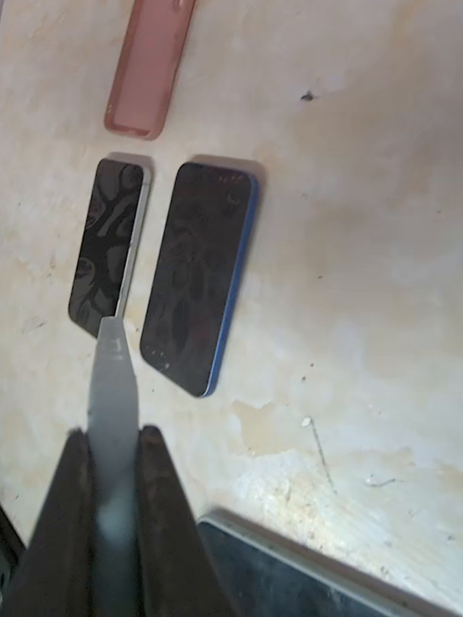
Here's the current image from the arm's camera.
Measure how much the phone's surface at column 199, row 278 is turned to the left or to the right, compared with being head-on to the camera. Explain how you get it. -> Normal (right, down, forward): x=-0.59, y=0.00, z=-0.80
Result: Left by 40 degrees
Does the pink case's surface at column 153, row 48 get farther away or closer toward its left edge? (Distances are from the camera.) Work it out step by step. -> Normal (right, down, forward): x=-0.60, y=-0.01, z=-0.80
Result: Farther away
